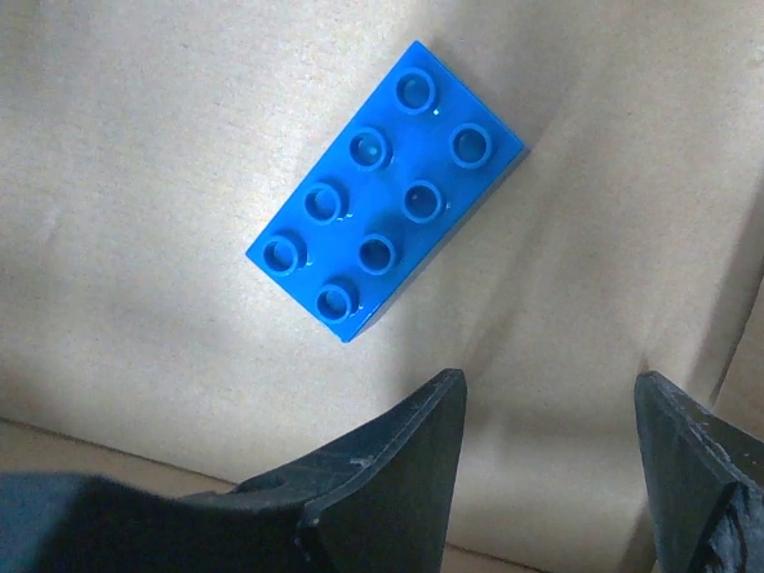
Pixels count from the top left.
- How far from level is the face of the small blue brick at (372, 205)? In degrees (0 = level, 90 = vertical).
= 4°
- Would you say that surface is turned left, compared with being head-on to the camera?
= yep
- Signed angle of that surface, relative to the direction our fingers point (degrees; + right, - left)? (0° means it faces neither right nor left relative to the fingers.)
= 2
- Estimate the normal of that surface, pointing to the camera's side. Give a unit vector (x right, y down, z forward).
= (-0.27, 0.19, -0.94)
